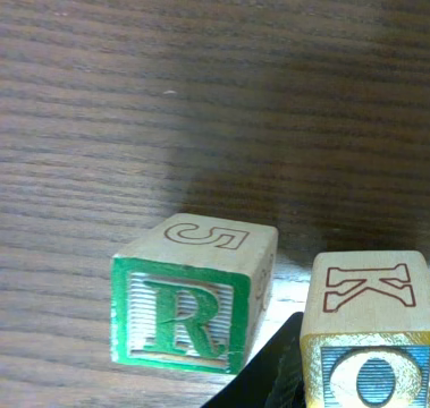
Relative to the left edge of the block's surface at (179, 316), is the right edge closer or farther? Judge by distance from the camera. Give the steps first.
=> Normal (right, down, forward): [-0.32, 0.23, -0.92]
Result: Closer
